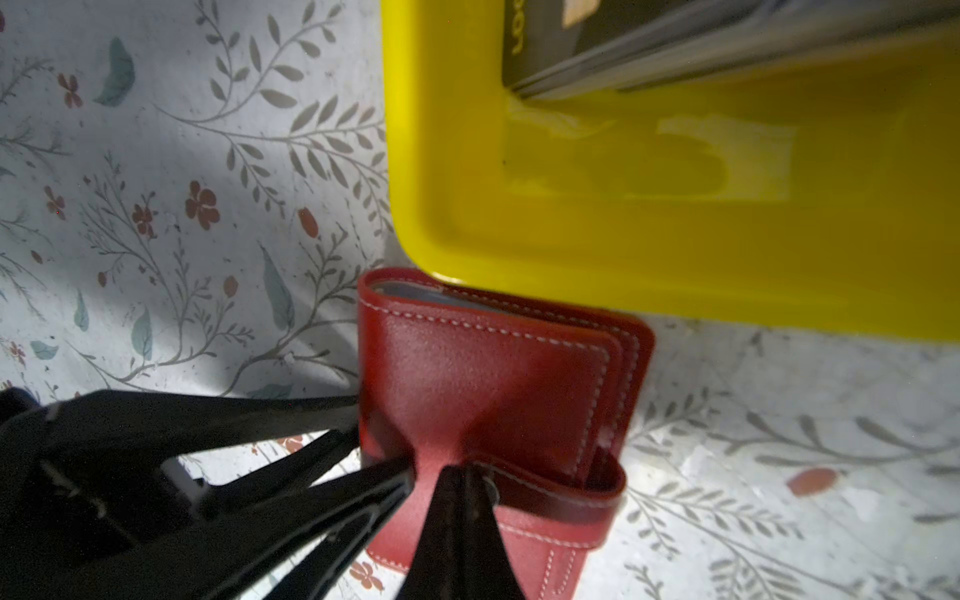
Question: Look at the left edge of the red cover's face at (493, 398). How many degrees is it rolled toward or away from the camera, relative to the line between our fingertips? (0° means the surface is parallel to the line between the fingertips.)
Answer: Away by 14°.

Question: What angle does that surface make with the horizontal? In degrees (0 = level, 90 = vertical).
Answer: 5°.

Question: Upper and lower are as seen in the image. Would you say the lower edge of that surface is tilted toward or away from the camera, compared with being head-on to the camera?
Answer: Away.

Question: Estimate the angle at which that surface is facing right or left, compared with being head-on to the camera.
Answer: Left by 12°.

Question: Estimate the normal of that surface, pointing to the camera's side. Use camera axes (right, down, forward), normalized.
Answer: [-0.21, 0.29, -0.93]

